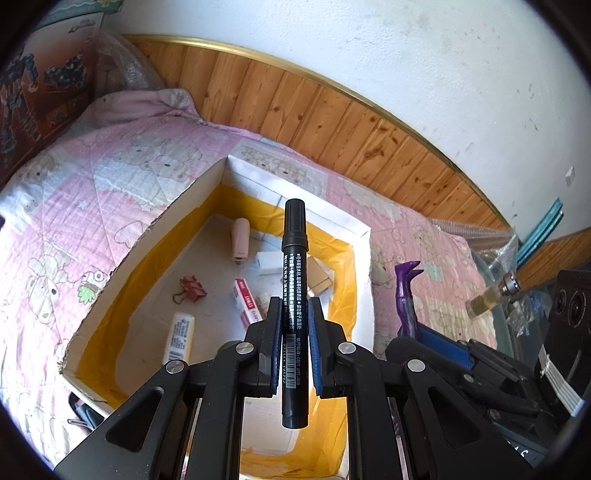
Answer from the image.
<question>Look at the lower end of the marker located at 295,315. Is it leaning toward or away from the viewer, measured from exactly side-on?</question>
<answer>Toward the viewer</answer>
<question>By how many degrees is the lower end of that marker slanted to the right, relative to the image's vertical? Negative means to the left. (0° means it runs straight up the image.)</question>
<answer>0</answer>
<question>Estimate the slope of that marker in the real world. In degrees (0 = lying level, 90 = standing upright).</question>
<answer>13 deg</answer>
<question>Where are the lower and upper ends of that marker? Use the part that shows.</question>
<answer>295,429 and 294,198</answer>
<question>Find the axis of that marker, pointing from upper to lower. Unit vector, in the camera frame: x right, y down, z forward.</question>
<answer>[0.01, 0.90, -0.43]</answer>
